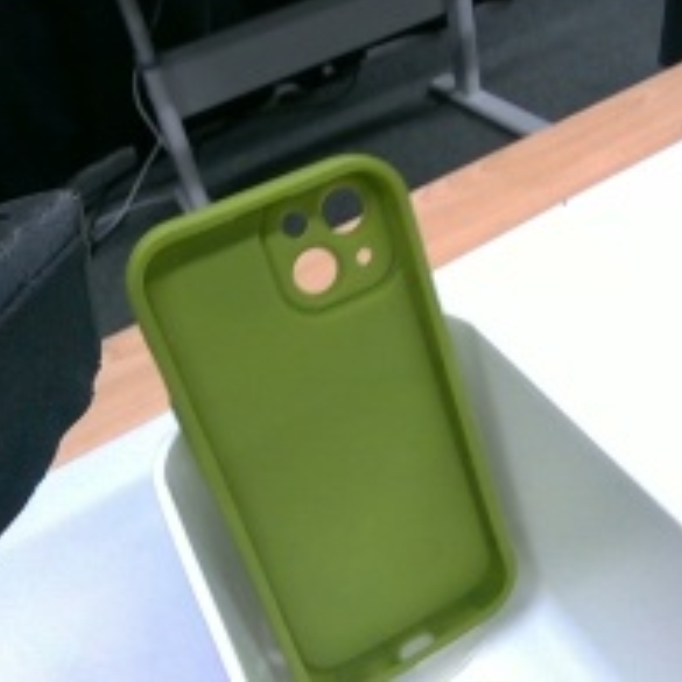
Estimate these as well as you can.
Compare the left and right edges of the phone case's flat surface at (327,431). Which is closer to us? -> The left edge
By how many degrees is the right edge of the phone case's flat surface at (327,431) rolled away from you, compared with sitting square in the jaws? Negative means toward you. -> 22
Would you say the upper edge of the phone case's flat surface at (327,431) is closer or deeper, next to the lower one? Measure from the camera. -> Closer
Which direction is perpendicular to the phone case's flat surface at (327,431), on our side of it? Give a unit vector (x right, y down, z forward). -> x=0.35, y=0.26, z=-0.90
